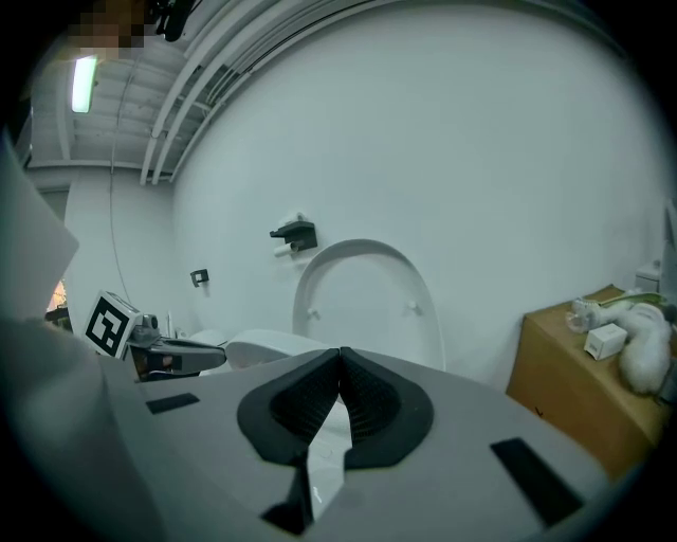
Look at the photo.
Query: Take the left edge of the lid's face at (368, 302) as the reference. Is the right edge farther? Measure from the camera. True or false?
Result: false
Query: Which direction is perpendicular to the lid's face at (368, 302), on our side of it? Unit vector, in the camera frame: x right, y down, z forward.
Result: [-0.44, -0.06, -0.90]
